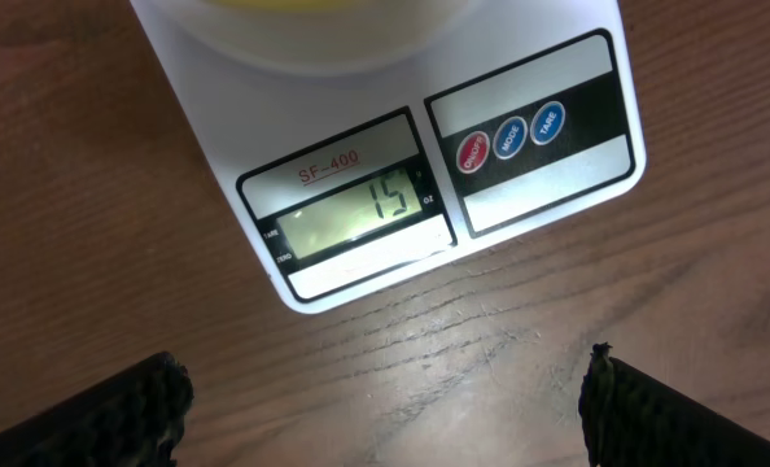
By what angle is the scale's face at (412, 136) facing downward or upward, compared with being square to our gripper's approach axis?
8 degrees up
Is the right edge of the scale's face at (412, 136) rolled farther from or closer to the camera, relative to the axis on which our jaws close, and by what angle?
4 degrees farther
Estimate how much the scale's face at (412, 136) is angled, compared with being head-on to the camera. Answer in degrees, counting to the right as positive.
7
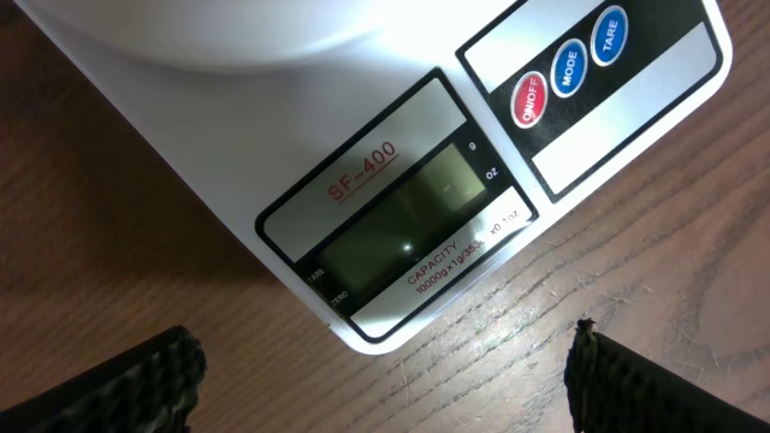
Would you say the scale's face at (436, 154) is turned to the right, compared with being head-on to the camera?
Yes
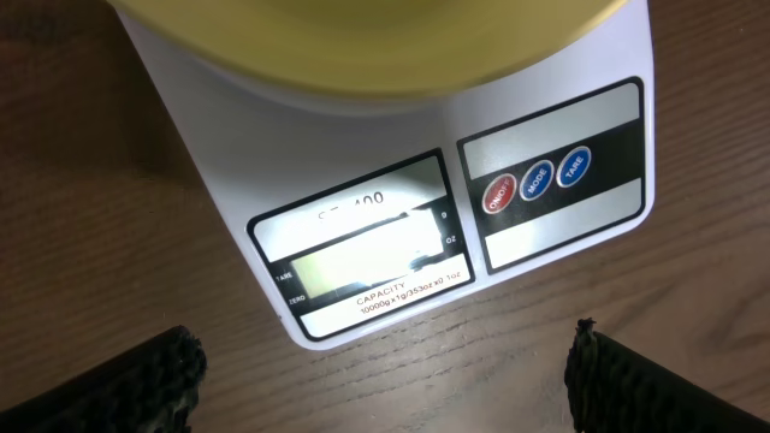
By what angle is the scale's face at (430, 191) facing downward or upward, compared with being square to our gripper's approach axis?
4 degrees up
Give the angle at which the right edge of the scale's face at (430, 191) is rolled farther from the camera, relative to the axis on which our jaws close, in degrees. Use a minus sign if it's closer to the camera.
10
